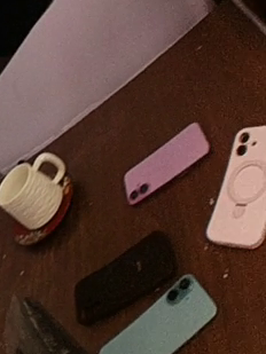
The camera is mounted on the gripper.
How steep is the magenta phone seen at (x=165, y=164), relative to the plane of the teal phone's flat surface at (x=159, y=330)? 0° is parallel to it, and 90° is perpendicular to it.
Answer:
1 degree.
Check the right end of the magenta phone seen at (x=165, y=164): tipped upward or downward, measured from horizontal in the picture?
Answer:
Upward.
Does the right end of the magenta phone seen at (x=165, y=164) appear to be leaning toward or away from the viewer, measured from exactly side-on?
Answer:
Toward the viewer.
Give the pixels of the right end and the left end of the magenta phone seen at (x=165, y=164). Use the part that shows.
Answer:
(x=206, y=134) and (x=123, y=193)
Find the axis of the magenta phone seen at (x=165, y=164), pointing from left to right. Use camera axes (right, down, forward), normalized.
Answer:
[0.80, -0.52, -0.30]
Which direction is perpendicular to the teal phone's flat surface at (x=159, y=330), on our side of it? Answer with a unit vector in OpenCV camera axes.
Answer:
[-0.58, -0.51, -0.64]
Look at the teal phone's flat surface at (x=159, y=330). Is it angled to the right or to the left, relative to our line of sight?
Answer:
To the left.
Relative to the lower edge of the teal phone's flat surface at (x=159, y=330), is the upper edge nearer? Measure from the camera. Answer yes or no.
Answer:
No.
